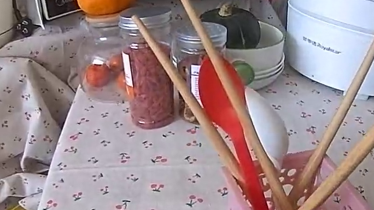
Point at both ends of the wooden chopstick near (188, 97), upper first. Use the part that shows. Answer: (133, 15) and (242, 181)
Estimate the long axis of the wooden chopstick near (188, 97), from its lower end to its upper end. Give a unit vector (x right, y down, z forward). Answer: [-0.54, -0.84, -0.01]
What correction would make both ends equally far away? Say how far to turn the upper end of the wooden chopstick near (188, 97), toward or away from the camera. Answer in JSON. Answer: {"turn": "toward", "degrees": 1}
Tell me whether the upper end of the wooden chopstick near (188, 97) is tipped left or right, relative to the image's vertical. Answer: Left.
